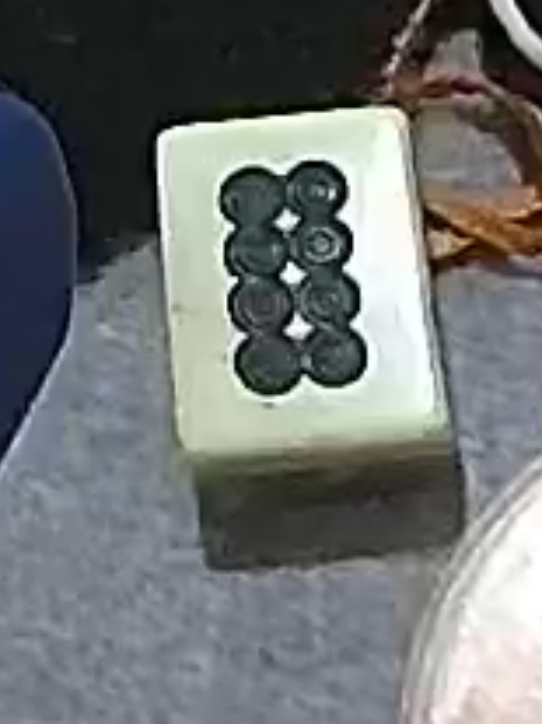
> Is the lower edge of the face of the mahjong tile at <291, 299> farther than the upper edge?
No
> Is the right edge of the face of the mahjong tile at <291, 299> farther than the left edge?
No
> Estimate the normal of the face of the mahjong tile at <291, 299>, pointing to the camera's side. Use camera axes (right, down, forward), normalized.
x=-0.14, y=-0.34, z=-0.93
